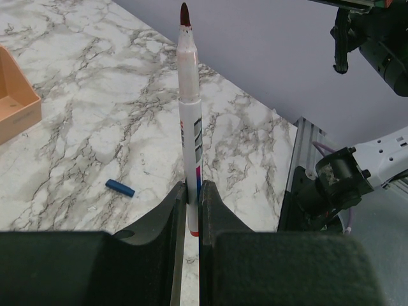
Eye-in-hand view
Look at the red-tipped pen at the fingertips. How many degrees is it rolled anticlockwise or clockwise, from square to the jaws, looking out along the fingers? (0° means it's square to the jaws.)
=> 0 degrees.
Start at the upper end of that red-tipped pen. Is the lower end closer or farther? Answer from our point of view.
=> Farther.
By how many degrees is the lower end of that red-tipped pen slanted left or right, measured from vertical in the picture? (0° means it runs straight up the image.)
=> Right by 3 degrees.
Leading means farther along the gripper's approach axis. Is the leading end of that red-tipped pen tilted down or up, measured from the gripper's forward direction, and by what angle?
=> Up by 75 degrees.
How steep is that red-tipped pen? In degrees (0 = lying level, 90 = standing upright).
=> 60 degrees.
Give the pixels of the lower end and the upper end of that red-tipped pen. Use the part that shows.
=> 195,236 and 185,2
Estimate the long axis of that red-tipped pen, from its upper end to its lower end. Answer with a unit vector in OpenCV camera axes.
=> [0.01, 0.82, 0.57]
